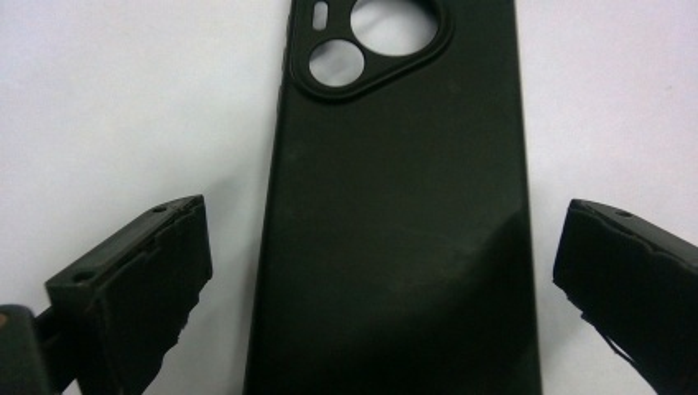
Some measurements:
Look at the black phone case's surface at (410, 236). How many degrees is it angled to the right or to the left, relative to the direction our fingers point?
3° left

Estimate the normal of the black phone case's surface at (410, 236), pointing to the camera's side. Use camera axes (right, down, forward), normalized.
(-0.04, -0.20, -0.98)

